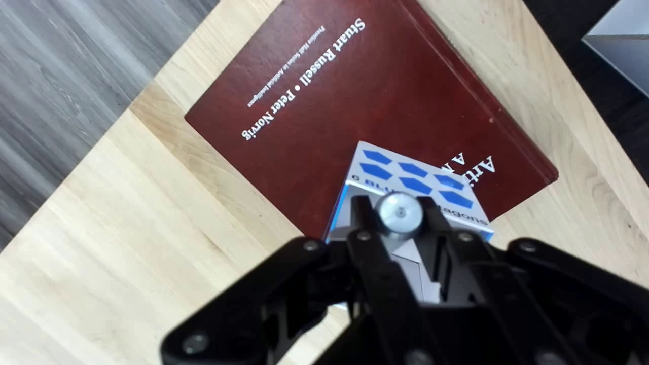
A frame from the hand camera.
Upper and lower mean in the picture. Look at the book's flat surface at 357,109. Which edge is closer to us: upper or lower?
the upper edge
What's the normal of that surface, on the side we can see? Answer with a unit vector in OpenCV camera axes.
x=-0.16, y=0.36, z=-0.92
